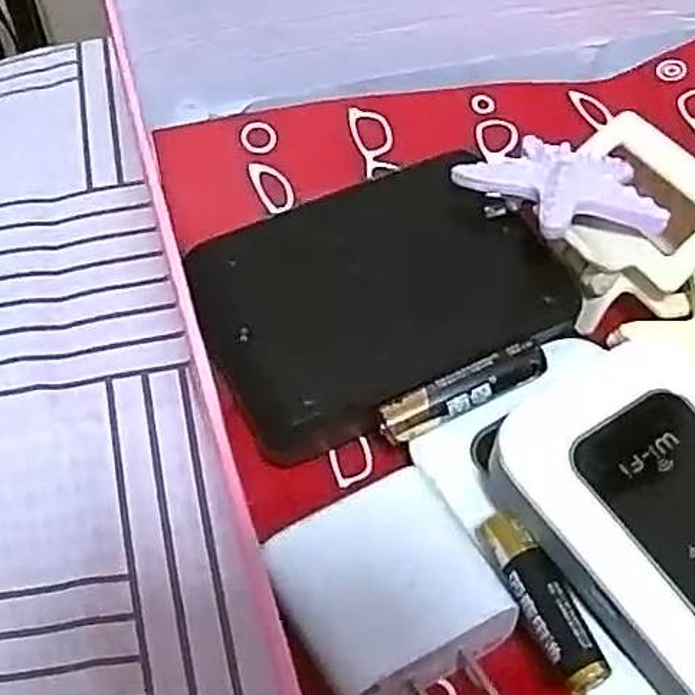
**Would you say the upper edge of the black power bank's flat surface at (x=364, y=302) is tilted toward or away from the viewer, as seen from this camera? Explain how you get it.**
Normal (right, down, forward): [-0.04, -0.50, -0.86]
Result: away

